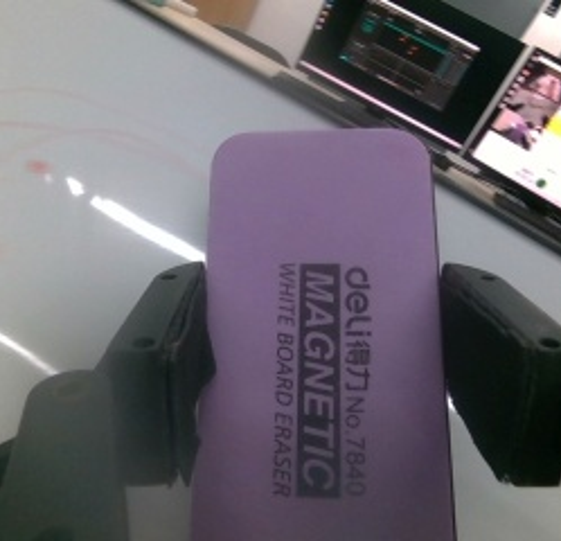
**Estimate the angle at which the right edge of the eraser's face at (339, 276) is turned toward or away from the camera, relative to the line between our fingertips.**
1 degree toward the camera.

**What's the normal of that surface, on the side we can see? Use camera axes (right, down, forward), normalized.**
x=-0.01, y=-0.13, z=-0.99

